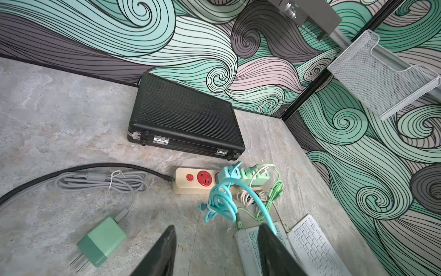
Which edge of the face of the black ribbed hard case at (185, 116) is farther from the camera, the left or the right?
the right edge
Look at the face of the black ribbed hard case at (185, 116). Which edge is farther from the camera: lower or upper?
the upper edge
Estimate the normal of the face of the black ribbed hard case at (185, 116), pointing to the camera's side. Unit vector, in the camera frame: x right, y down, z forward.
[0.46, -0.62, -0.64]
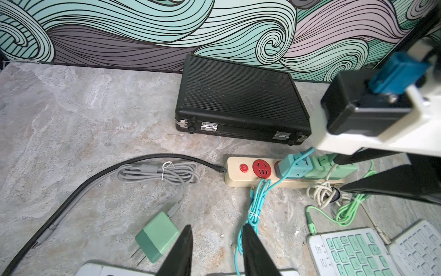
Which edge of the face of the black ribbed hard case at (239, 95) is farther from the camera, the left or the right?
the right edge
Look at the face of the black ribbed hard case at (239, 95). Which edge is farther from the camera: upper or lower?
the upper edge
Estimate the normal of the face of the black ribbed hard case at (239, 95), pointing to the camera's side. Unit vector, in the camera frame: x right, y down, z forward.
[0.19, -0.58, -0.79]
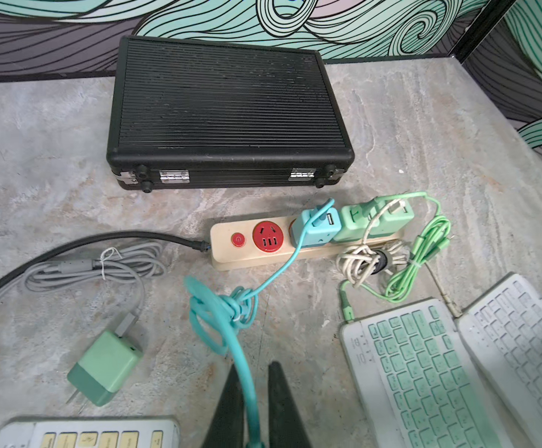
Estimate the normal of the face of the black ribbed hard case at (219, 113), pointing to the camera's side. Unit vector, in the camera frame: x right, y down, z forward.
[0.21, -0.42, -0.88]
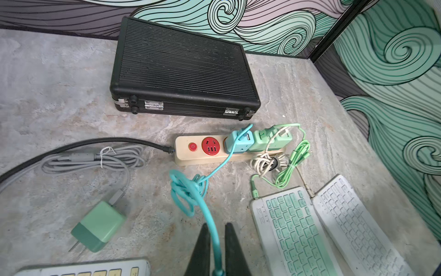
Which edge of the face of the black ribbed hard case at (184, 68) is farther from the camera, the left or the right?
the right edge
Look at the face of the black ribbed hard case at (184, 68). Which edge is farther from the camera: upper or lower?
the upper edge
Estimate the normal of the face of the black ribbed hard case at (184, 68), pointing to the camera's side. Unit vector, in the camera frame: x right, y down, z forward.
[0.32, -0.46, -0.83]
